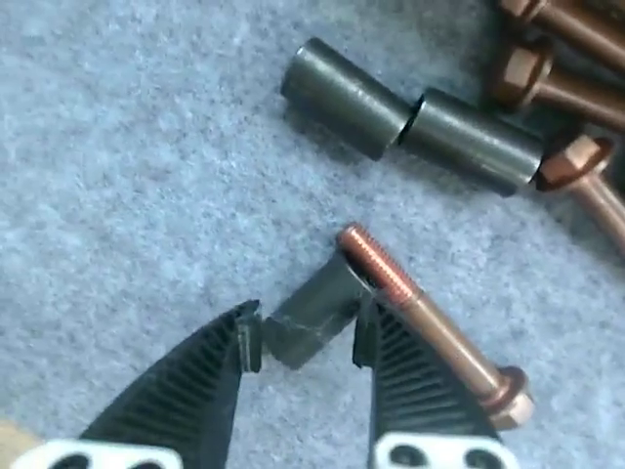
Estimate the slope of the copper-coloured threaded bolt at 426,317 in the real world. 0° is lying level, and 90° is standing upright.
2°

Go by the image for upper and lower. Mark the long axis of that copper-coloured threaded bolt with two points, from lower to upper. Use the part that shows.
525,421 and 343,230

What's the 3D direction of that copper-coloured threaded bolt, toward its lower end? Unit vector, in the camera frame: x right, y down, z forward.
x=0.69, y=0.72, z=-0.02

